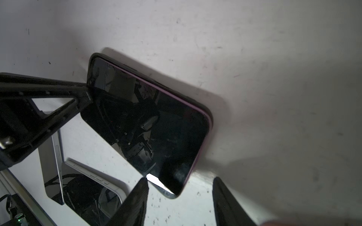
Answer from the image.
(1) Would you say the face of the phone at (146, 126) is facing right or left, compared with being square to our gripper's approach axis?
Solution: Left.
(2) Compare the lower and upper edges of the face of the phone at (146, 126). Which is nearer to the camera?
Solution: Upper.
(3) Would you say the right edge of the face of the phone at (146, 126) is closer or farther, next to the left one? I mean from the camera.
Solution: Closer.
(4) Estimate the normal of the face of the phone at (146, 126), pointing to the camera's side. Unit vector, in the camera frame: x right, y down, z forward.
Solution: x=-0.43, y=0.13, z=-0.89
